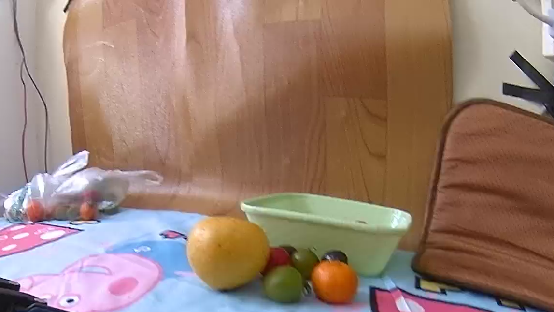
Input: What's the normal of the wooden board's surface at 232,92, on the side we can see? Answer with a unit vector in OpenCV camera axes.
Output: x=-0.42, y=0.11, z=-0.90
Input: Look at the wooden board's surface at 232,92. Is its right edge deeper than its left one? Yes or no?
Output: no
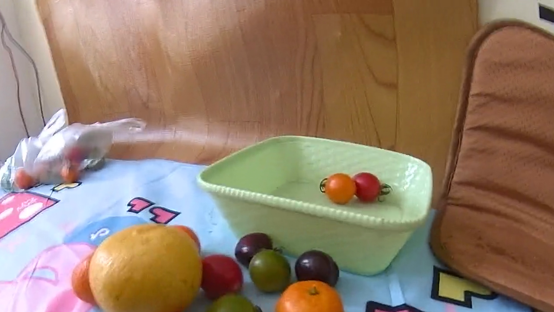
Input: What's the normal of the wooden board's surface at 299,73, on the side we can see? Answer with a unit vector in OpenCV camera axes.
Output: x=-0.43, y=0.41, z=-0.80
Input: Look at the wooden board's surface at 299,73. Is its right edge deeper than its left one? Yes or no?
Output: no
